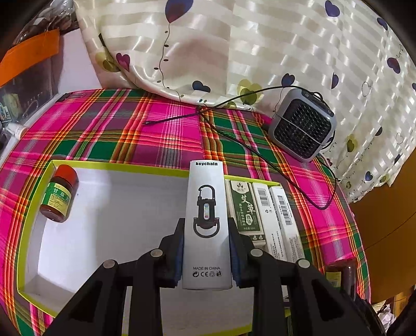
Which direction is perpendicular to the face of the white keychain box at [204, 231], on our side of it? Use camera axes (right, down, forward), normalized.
x=0.03, y=-0.69, z=-0.73

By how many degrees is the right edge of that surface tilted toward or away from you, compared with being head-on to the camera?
0°

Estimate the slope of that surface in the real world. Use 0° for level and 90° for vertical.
14°

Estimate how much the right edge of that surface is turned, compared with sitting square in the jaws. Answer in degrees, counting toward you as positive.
0

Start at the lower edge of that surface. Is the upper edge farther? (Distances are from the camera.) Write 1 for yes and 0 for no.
1

